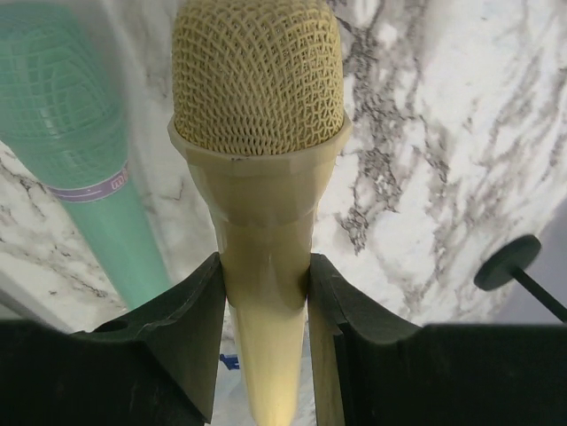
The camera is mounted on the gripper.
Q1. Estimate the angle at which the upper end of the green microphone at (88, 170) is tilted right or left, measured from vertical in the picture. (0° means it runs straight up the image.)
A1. 25 deg left

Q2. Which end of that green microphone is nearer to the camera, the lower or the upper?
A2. Upper

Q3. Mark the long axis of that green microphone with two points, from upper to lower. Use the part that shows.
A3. (9, 2) and (149, 300)

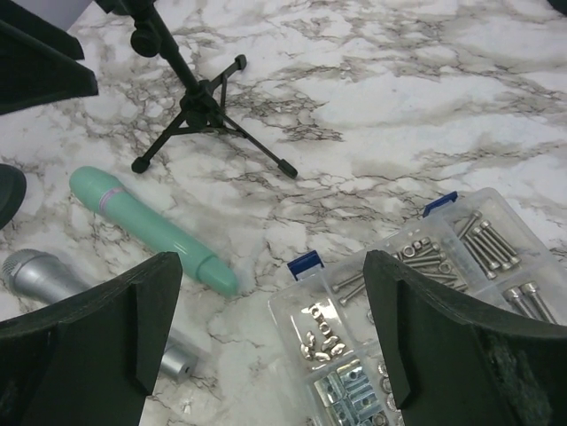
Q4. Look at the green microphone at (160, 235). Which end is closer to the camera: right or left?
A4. Right

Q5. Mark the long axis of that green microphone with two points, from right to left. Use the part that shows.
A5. (238, 289) and (73, 173)

